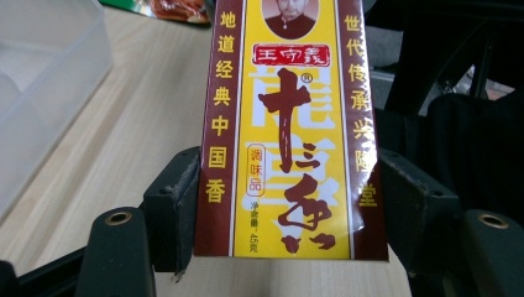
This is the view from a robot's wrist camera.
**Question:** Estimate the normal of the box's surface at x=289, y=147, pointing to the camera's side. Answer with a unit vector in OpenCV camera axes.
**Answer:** [-0.01, -0.32, -0.95]

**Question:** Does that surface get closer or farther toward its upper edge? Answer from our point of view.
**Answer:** Farther

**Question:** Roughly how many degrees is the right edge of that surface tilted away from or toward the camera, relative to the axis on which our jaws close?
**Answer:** Toward by 1 deg

